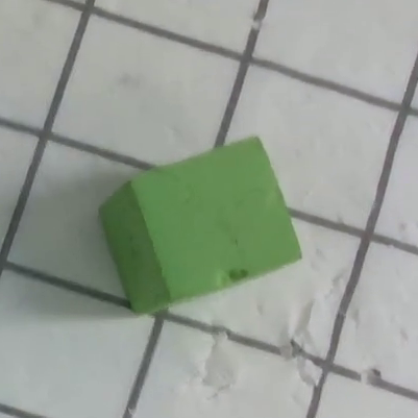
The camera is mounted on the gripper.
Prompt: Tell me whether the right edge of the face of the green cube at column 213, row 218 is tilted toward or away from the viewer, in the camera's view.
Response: Away

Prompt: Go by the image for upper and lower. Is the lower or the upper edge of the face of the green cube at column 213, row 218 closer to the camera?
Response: Lower

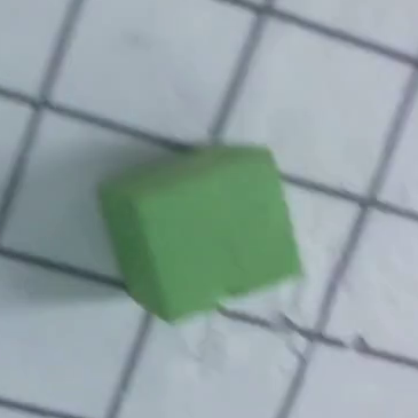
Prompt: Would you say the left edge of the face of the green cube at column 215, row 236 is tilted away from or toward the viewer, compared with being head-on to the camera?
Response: Toward

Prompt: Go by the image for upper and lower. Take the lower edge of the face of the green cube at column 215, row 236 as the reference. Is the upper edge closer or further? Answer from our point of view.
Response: Closer

